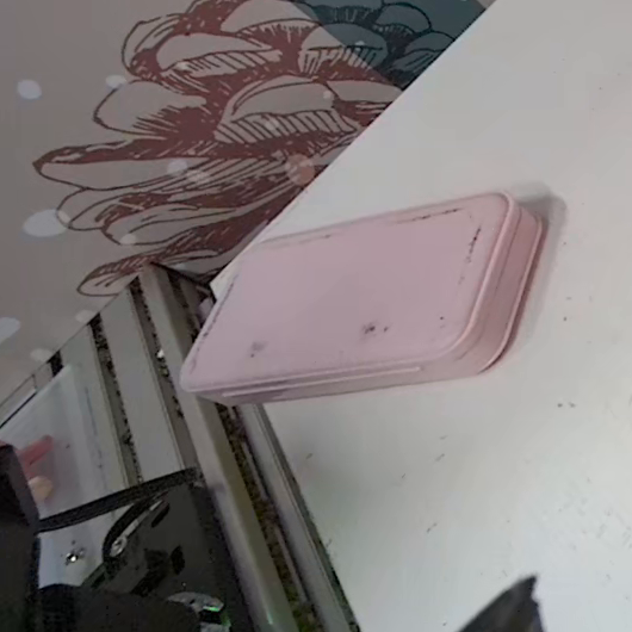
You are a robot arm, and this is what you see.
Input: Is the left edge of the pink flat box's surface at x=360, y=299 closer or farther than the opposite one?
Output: farther
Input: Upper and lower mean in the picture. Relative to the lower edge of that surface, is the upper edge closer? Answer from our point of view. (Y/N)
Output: N
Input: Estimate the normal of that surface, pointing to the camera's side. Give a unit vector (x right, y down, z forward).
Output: [-0.75, -0.43, -0.51]
